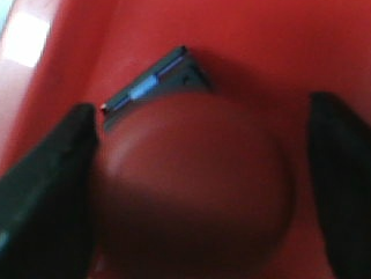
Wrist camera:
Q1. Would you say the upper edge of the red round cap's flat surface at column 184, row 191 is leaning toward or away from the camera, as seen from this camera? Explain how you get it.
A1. Normal (right, down, forward): (0.08, 0.17, -0.98)
Result: toward the camera

